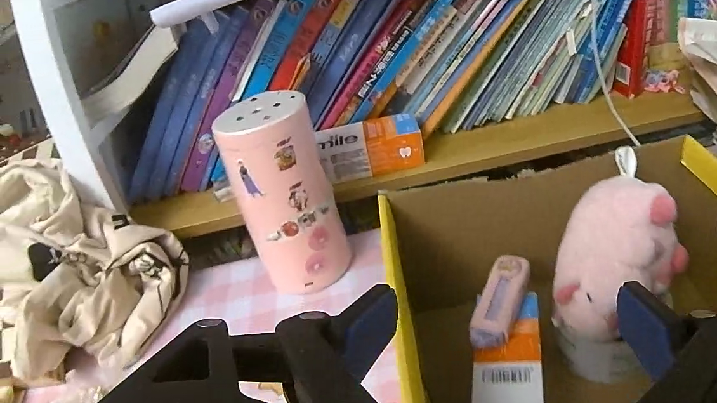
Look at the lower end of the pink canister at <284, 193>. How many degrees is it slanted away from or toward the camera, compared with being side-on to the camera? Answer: away by 27 deg
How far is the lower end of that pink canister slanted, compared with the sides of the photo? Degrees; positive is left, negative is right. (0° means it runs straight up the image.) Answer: -18
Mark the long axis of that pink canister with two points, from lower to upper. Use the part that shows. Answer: <319, 289> and <256, 95>
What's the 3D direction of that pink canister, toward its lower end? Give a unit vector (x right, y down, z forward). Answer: [0.22, 0.84, 0.49]
